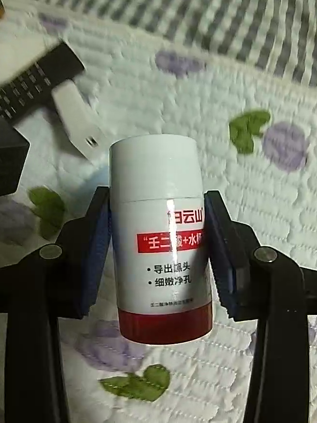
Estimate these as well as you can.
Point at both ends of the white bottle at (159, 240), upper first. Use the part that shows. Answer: (151, 134) and (167, 344)
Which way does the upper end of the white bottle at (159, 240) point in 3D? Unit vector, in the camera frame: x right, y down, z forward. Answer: [-0.07, -0.99, 0.11]
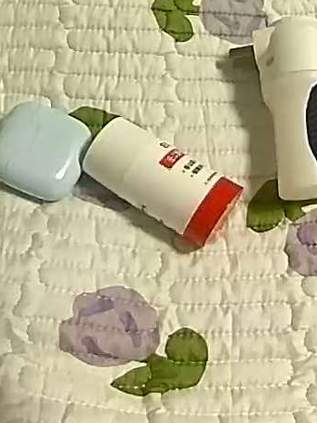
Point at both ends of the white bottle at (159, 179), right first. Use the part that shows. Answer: (225, 219) and (94, 137)
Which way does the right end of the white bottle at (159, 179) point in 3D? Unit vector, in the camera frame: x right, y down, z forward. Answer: [0.82, 0.55, -0.17]
